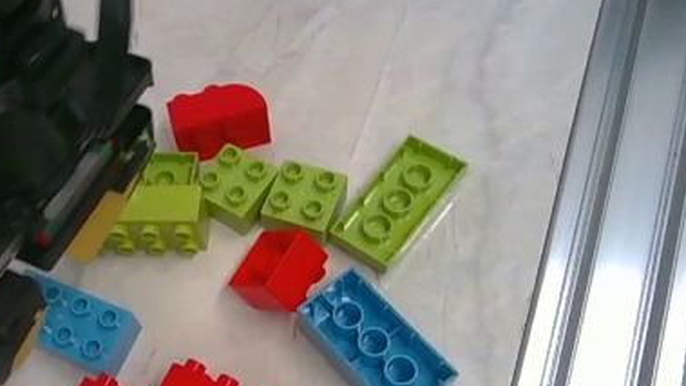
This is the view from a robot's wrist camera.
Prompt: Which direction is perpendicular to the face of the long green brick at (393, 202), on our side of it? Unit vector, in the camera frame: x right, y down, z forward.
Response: x=-0.07, y=-0.53, z=-0.85

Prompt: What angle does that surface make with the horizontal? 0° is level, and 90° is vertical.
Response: 5 degrees

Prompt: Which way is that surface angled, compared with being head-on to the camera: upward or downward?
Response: up

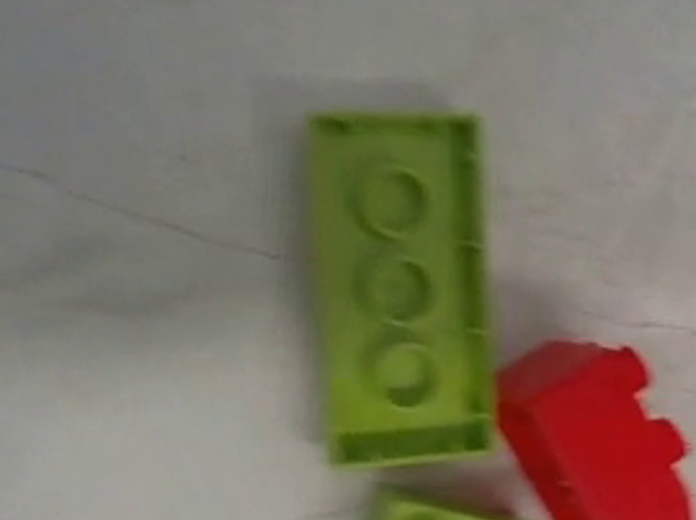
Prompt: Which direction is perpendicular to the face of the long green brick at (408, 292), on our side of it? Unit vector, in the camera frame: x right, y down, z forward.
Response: x=0.14, y=-0.05, z=-0.99

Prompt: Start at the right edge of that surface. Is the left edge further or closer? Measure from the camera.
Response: closer

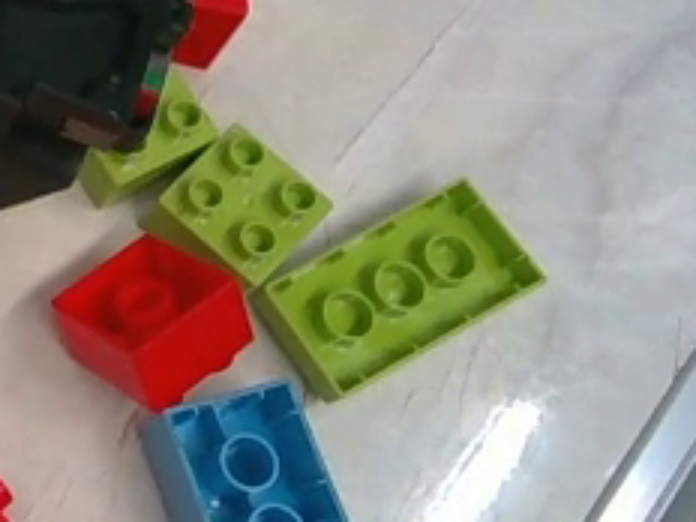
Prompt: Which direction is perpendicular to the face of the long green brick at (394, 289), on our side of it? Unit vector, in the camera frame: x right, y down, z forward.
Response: x=0.38, y=-0.32, z=-0.87

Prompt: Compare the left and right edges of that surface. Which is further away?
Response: right

